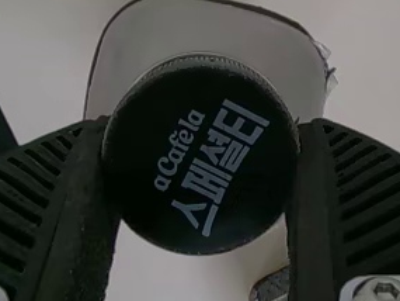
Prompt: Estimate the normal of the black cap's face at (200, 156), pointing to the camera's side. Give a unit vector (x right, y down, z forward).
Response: [-0.06, 0.36, -0.93]

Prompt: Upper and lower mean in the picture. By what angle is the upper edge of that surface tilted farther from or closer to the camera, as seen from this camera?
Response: 22° closer.

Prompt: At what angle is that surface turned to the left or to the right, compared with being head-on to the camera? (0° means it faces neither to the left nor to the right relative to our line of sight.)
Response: 4° left.

